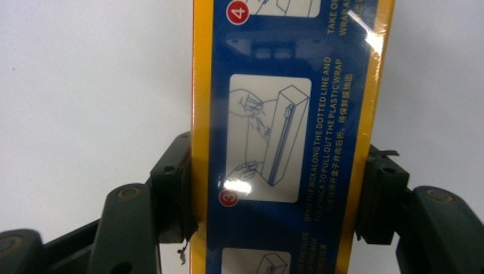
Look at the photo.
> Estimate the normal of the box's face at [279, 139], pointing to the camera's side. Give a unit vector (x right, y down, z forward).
x=-0.05, y=0.21, z=-0.98
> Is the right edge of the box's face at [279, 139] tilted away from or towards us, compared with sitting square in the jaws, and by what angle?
3 degrees towards.
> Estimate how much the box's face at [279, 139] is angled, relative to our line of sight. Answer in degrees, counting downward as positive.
13
